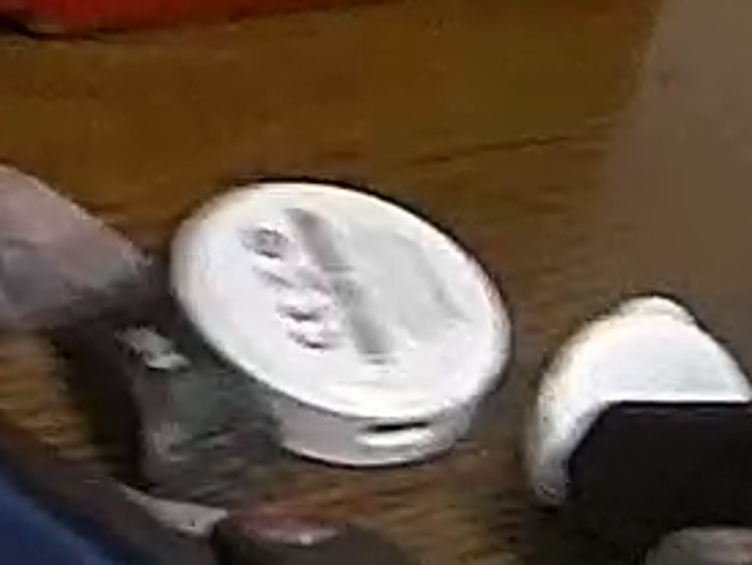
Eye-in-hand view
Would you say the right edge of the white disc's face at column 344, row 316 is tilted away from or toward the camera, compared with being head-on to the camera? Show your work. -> Normal (right, down, forward): [0.32, -0.72, -0.61]
Result: away
